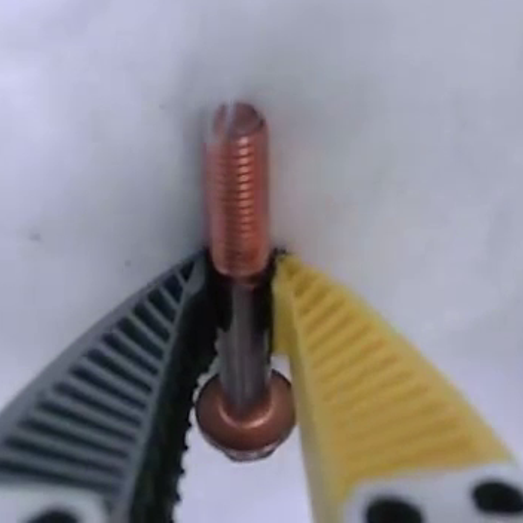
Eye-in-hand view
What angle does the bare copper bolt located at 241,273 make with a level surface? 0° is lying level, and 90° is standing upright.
8°.
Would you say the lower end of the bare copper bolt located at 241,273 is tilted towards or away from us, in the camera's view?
Away.
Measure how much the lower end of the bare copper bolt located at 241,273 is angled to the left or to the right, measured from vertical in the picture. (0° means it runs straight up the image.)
2° right.
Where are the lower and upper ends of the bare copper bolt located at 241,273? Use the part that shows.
246,460 and 236,103
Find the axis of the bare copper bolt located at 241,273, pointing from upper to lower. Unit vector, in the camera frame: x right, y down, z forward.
(0.01, 0.80, 0.60)
